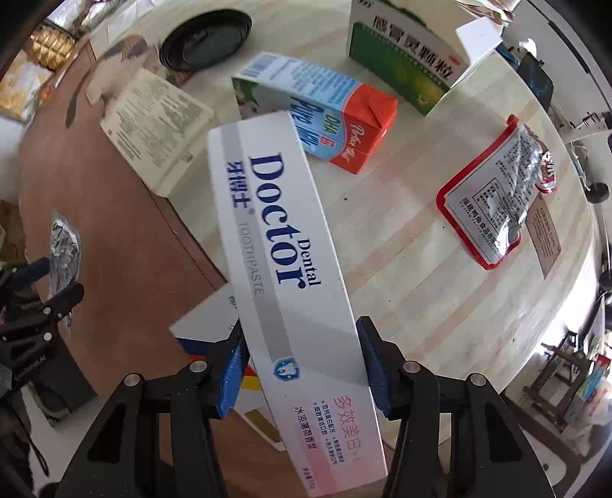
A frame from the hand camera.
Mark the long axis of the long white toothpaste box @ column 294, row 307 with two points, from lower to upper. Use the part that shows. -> column 350, row 489 and column 247, row 118
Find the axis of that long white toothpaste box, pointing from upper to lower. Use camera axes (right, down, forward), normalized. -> (0.27, 0.95, -0.16)
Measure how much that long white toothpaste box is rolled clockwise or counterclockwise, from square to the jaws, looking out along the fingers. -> CCW by 17 deg
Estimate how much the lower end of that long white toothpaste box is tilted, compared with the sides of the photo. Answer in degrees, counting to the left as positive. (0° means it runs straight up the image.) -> -16
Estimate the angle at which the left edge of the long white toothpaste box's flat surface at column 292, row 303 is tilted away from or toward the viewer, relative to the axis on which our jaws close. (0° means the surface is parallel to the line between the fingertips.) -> toward by 1 deg
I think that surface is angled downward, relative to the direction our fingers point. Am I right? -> no
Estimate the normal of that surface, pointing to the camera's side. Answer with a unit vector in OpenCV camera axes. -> (0.04, -0.17, -0.98)
